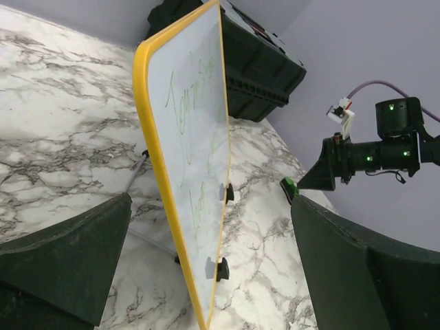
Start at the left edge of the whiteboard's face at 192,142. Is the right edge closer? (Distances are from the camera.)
nope
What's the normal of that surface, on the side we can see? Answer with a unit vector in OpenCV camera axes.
x=0.99, y=-0.01, z=-0.13
